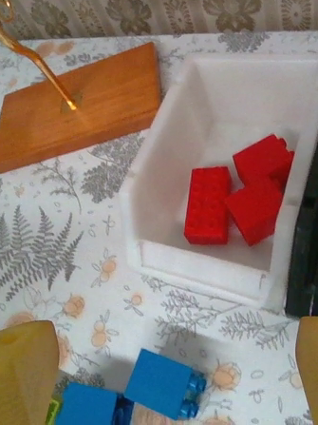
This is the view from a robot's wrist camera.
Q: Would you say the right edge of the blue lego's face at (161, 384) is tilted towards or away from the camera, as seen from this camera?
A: Towards
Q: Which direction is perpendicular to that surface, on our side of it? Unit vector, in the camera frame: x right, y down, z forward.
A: [-0.35, -0.44, -0.83]
